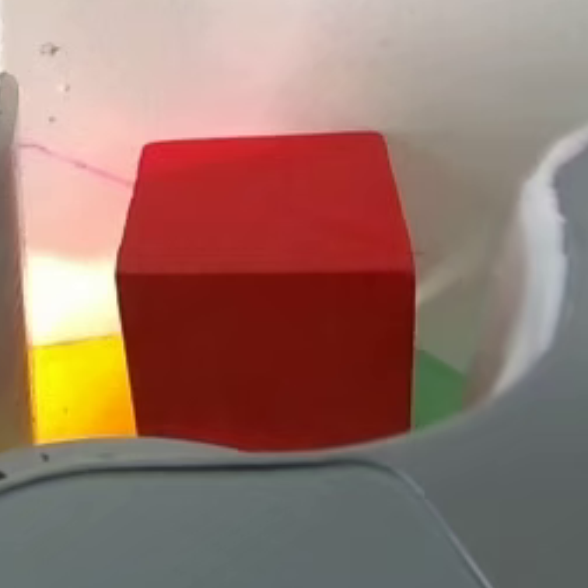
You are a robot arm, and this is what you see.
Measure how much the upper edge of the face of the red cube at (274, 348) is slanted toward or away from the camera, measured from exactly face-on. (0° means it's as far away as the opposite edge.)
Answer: 37° toward.
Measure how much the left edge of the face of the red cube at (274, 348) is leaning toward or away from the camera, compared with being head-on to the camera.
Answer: 1° toward.
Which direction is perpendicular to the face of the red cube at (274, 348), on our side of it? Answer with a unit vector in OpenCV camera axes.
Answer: [0.04, 0.56, -0.83]
